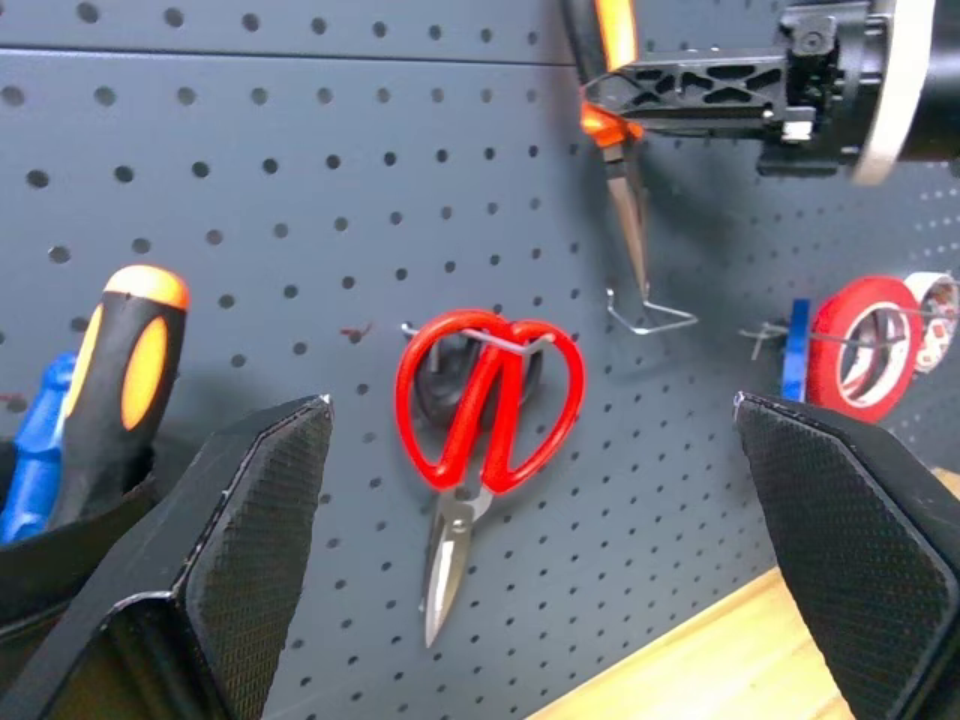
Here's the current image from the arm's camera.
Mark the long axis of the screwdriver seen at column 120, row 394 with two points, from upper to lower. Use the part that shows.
column 152, row 266 and column 86, row 531
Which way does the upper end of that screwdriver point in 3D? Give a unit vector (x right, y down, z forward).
[0.22, -0.97, 0.04]
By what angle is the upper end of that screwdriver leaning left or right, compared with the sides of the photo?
right by 14°
